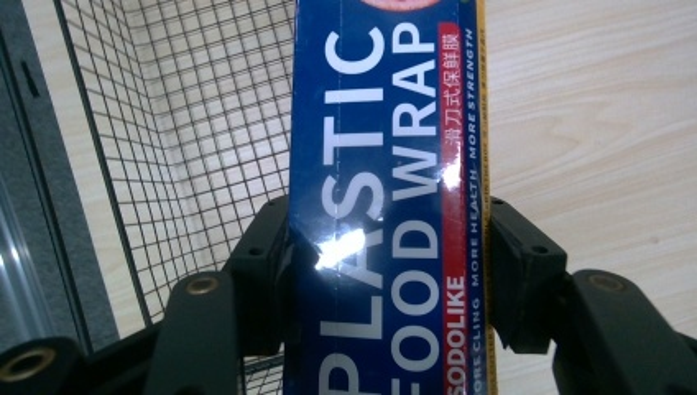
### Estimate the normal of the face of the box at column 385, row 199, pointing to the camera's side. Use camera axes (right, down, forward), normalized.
x=-0.14, y=-0.09, z=-0.99

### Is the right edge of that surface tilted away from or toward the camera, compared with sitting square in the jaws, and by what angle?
Toward by 8 deg

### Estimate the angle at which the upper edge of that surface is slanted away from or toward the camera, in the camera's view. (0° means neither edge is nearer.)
Away by 5 deg

